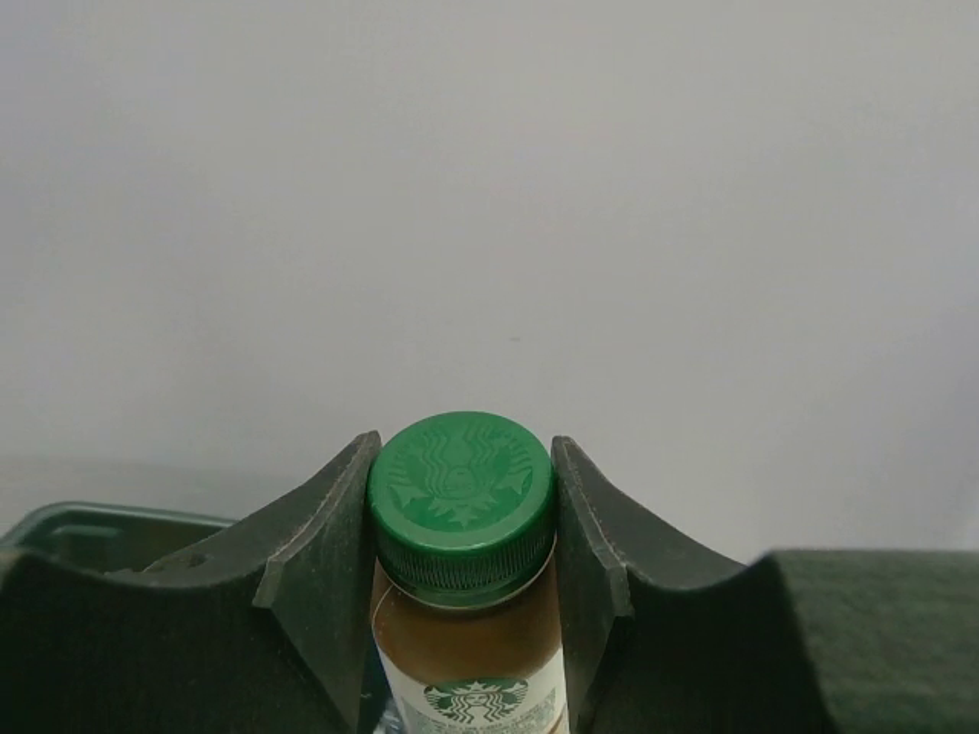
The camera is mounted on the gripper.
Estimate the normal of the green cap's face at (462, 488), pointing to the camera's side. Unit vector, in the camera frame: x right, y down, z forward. (-0.07, -0.77, -0.64)
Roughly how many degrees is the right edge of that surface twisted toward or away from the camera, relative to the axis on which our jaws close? 4 degrees toward
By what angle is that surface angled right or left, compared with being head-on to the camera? 8 degrees left
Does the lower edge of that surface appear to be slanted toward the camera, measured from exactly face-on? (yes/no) Yes
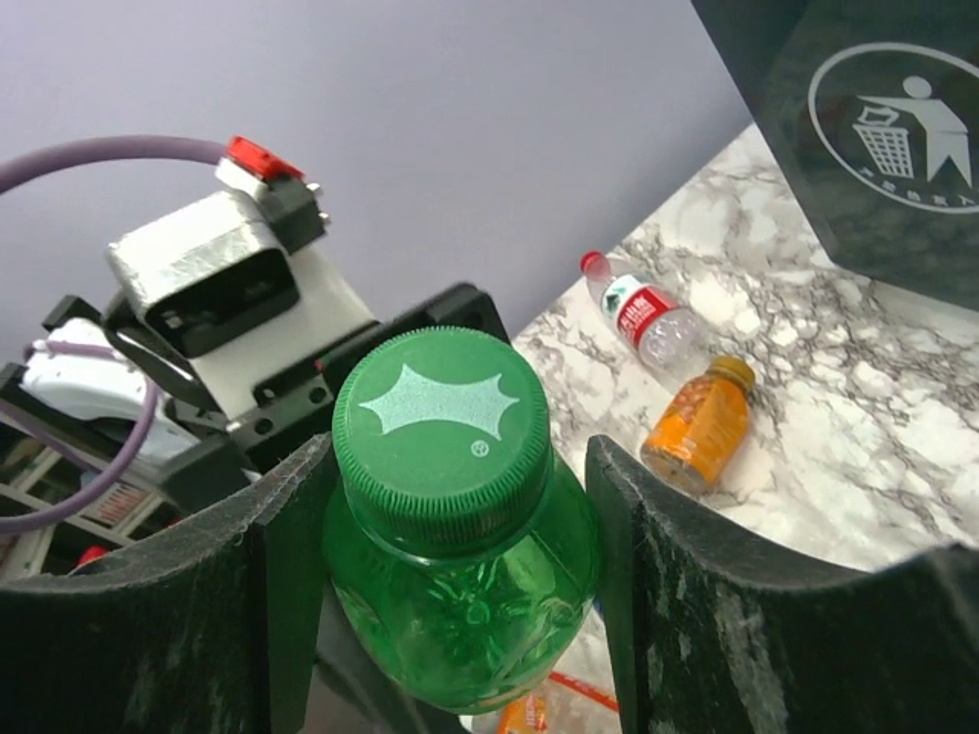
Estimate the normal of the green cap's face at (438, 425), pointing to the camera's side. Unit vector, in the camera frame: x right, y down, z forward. (-0.01, -0.61, -0.79)
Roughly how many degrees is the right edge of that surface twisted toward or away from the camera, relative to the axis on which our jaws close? 1 degree away
